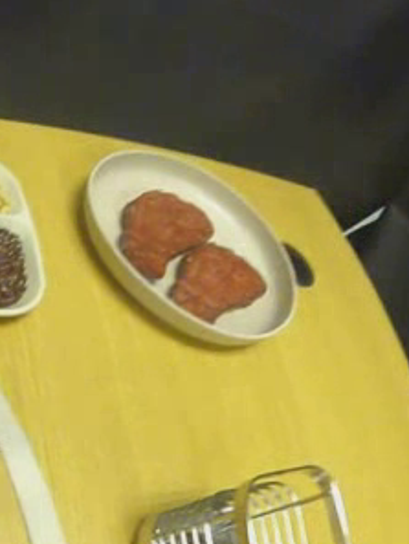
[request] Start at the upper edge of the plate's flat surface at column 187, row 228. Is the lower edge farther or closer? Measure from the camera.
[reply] closer
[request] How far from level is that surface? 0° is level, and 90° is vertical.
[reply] 2 degrees
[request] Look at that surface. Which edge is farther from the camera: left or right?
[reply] right
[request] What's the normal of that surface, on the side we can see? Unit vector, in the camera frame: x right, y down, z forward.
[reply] [0.57, -0.57, -0.60]
